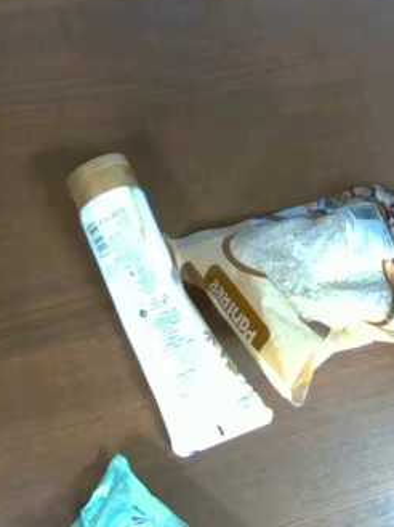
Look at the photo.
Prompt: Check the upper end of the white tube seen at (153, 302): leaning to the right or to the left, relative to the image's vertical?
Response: to the left

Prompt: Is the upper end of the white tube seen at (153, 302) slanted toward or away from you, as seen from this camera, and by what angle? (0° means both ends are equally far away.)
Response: away from me by 4 deg

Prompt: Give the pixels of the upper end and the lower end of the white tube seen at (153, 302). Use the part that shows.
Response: (90, 162) and (220, 448)

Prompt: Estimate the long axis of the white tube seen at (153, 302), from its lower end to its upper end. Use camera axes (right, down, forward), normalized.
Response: (-0.42, -0.90, 0.10)

